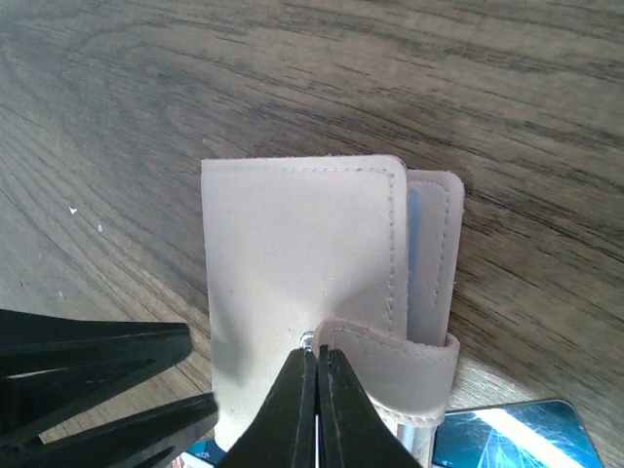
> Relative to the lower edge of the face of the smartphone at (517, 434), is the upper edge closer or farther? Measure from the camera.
Closer
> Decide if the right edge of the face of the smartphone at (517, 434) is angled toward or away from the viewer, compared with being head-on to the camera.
Toward
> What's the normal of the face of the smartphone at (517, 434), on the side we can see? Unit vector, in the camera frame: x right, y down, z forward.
x=-0.55, y=0.13, z=-0.82
